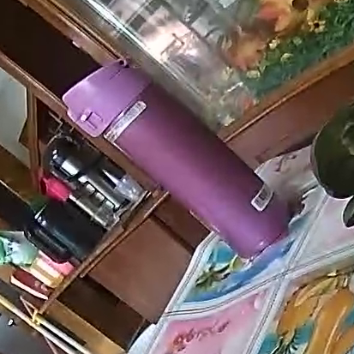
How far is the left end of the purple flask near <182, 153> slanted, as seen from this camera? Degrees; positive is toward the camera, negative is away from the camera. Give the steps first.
Ends: left <88, 69>; right <275, 243>
Axis, right to left (right, down, forward): [-0.71, -0.69, -0.11]
Result: 5
